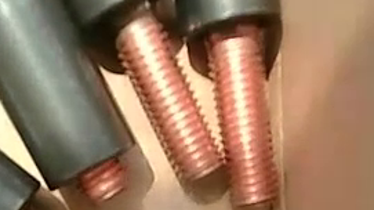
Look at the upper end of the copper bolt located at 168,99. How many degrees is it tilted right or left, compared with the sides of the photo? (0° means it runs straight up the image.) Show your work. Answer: Ends: upper 130,15; lower 203,177
Result: Left by 24°.
